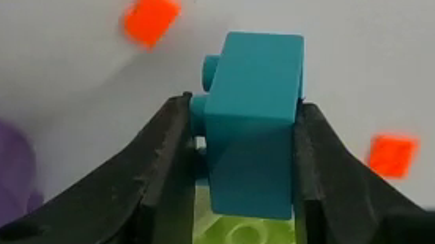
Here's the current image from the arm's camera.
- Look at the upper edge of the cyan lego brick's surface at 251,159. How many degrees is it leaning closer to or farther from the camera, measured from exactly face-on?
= closer to the camera by 43 degrees
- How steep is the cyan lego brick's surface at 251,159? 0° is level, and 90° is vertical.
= 21 degrees
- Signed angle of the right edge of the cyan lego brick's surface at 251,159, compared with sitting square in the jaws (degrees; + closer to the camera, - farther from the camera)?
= 6
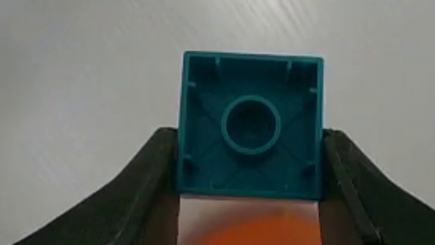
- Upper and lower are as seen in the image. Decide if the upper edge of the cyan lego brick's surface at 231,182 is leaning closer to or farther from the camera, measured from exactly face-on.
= farther from the camera
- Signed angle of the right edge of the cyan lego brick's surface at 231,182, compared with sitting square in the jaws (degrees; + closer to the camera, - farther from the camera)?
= -1
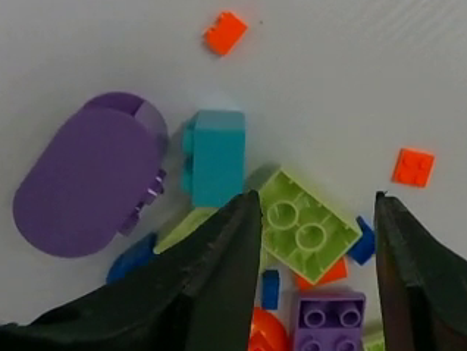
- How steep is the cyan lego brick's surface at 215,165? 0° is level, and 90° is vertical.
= 1 degree
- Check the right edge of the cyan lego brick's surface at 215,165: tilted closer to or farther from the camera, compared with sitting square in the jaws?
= farther from the camera
